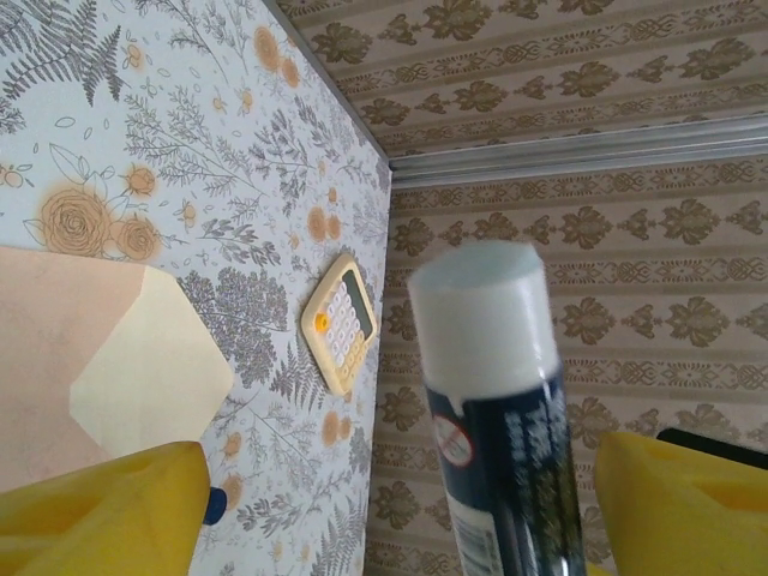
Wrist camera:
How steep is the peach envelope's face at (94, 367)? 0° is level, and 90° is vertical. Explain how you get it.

Normal (right, down, forward): (0.93, -0.02, -0.36)
Up: (0.93, -0.02, -0.36)
Result: 0°

